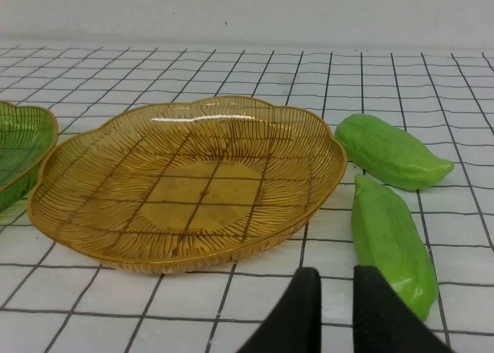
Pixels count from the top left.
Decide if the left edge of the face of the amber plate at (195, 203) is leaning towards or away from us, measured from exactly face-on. Away from us.
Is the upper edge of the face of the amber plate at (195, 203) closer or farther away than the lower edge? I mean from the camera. Farther away.
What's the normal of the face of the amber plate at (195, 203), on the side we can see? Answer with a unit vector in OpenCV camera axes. [-0.09, -0.83, -0.55]
